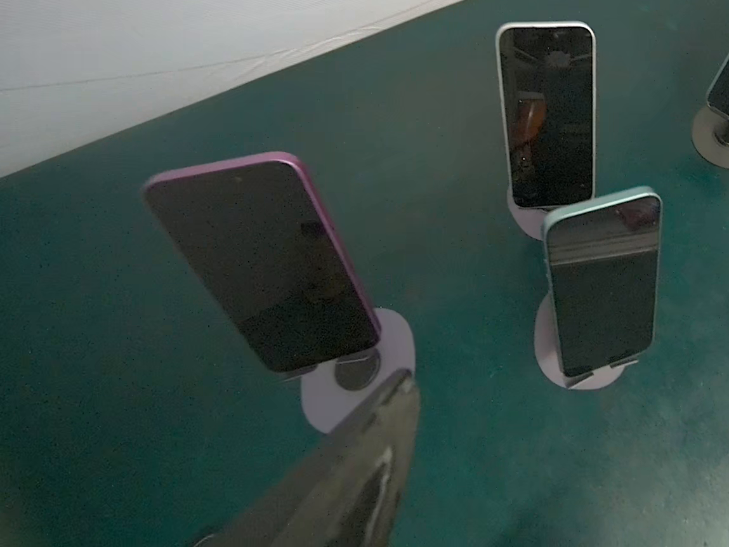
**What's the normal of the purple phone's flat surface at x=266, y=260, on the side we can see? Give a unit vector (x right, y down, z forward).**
[-0.10, 0.66, -0.74]

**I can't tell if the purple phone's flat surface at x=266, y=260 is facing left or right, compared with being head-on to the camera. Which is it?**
left

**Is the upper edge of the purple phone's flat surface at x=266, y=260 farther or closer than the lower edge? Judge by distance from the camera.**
closer

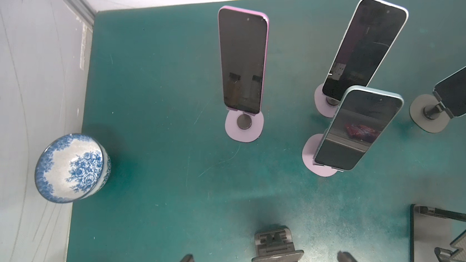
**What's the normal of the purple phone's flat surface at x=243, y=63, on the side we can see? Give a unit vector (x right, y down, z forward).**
[-0.33, 0.66, -0.68]

